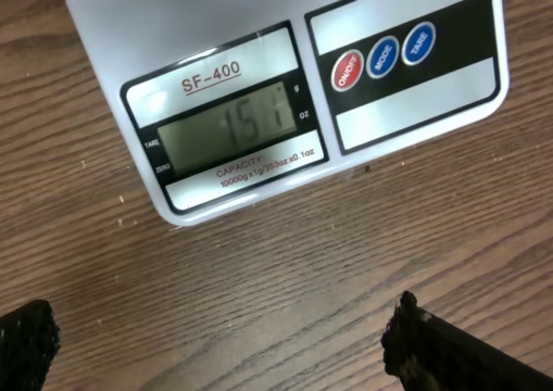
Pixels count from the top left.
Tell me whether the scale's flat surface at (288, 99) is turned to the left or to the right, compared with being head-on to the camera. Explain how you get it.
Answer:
Normal (right, down, forward): (0.19, 0.28, -0.94)
Result: Right.
